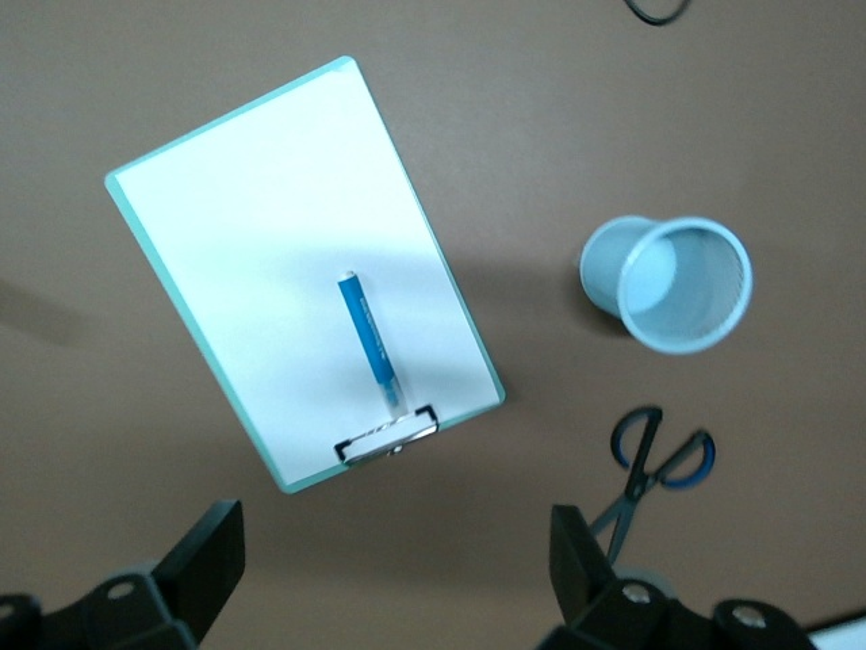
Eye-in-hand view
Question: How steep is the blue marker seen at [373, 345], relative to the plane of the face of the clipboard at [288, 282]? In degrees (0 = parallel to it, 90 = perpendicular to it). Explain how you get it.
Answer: Ends: upper [344, 274]; lower [401, 416]
Axis, lower to upper (right, down, forward): (-0.32, -0.90, -0.29)
Other normal: (0.01, 0.22, -0.98)
Result: 5 degrees

